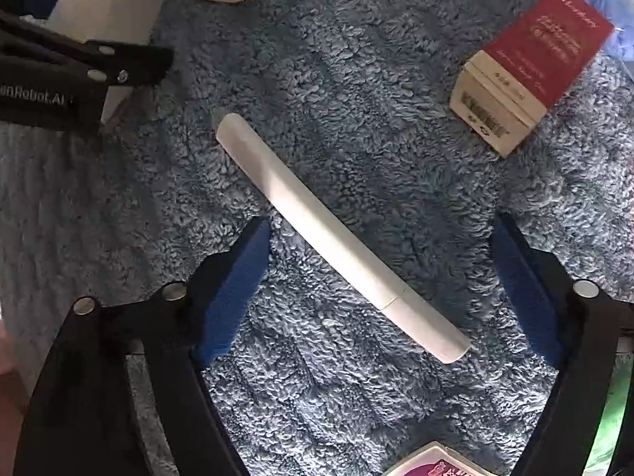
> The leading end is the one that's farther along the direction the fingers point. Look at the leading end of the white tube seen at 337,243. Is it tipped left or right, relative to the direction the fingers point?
Left.
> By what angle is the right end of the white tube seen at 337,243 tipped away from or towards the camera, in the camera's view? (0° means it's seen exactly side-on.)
7° towards.
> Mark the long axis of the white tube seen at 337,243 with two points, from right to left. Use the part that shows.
464,356 and 222,117
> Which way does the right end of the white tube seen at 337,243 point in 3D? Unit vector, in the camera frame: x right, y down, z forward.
[0.69, 0.71, -0.14]
